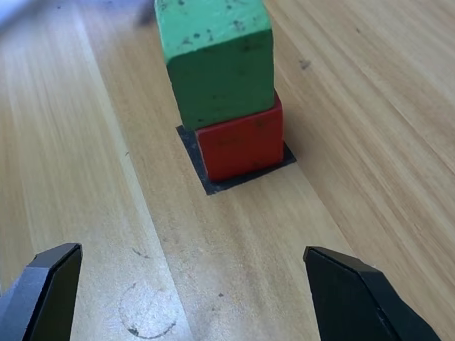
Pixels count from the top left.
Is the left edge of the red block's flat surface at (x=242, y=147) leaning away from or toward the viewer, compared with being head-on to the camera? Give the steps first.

Normal (right, down, forward): [0.23, 0.74, -0.63]
Result: toward the viewer

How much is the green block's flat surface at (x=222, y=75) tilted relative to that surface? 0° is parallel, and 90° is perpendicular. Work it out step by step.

Normal (right, down, forward): [0.19, 0.77, -0.61]
Other normal: [0.23, 0.74, -0.63]
Result: 3 degrees

